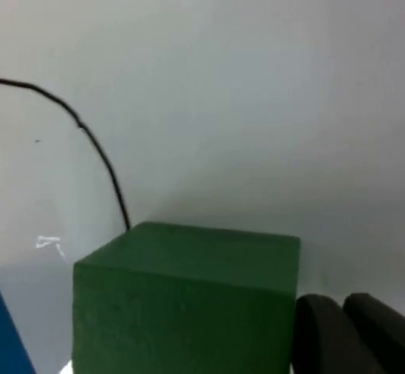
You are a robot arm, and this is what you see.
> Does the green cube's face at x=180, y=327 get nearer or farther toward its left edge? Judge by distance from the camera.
Farther
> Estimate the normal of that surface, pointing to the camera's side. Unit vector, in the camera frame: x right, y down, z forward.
(-0.23, 0.04, -0.97)
